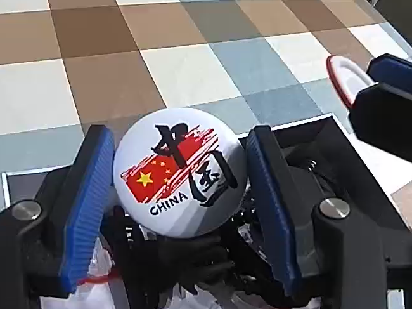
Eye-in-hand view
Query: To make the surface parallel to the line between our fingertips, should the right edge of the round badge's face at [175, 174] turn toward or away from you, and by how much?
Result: 0°
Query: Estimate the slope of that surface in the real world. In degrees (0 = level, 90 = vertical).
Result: 23°
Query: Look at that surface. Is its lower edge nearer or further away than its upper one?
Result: nearer
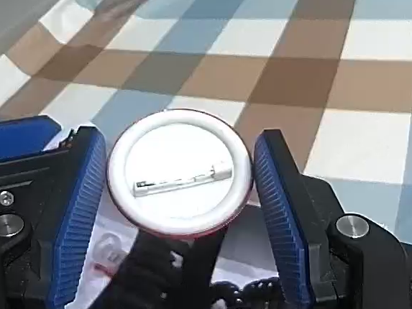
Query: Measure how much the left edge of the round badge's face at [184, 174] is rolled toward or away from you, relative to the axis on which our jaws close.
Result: 2° away from me
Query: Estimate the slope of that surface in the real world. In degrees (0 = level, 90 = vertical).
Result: 28°
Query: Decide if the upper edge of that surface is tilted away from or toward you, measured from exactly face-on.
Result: away from me
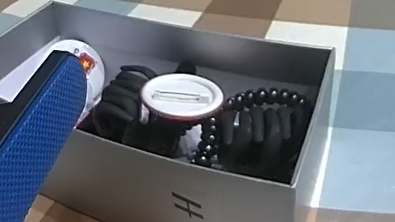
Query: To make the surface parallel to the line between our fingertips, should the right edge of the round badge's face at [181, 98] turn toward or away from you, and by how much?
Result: turn it 7° toward me
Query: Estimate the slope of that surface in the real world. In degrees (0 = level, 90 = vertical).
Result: 8°
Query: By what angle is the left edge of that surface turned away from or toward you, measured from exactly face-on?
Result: 3° toward me
